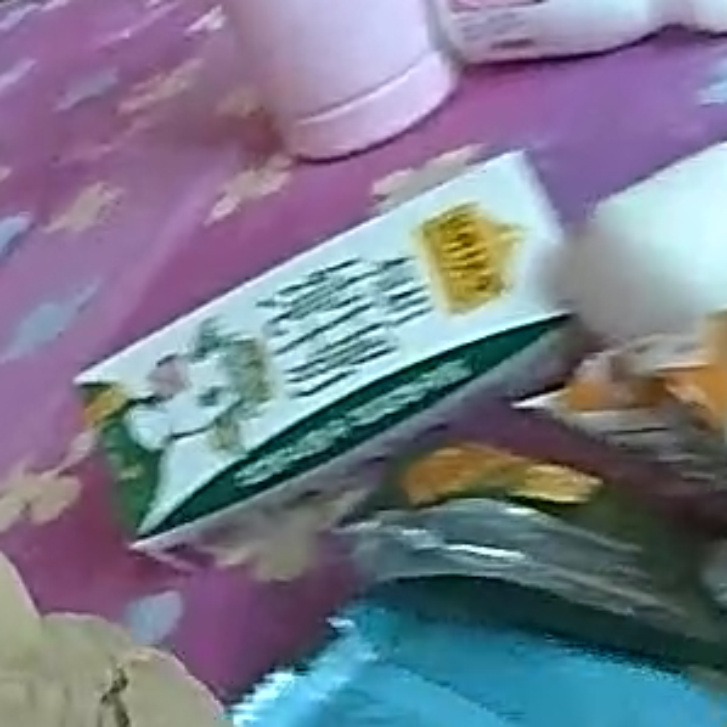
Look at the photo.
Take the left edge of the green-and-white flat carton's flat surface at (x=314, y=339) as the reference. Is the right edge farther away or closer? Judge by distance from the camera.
Closer

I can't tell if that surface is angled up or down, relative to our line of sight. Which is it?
Up

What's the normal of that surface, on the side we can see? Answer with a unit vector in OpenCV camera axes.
x=-0.31, y=-0.37, z=-0.87

